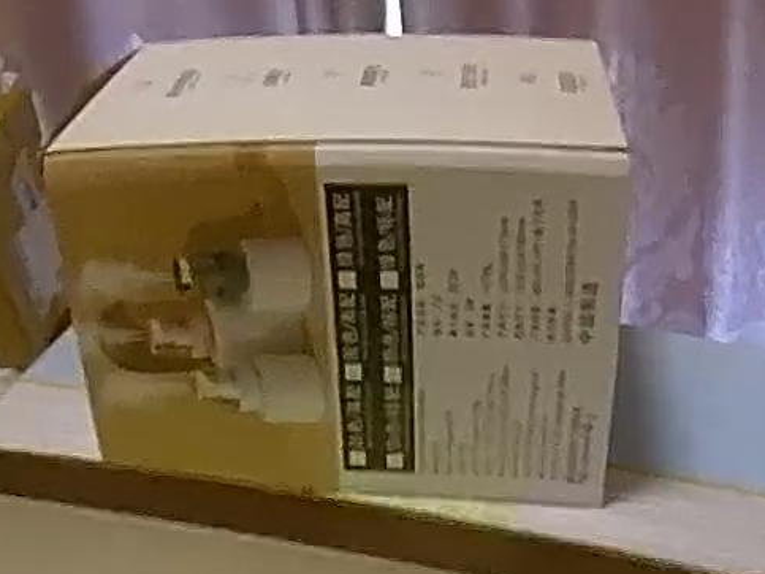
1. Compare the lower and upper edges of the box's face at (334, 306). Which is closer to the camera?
Upper
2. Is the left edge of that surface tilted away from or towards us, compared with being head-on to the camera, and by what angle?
7 degrees away
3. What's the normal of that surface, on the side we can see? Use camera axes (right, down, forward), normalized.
x=-0.08, y=0.45, z=-0.89
